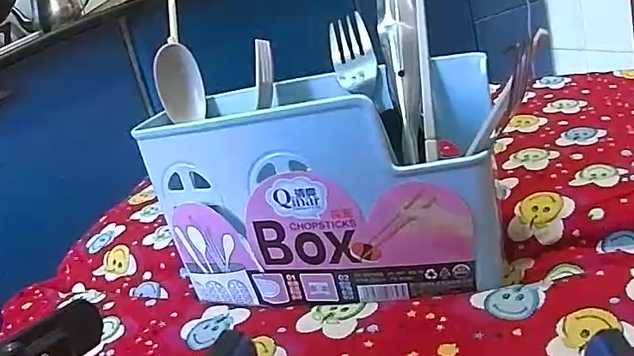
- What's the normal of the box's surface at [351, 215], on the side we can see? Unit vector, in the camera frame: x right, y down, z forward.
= x=-0.25, y=0.41, z=-0.88
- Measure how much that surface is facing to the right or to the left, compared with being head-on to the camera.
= To the left by 12°
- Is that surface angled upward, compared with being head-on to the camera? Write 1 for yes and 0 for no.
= 0
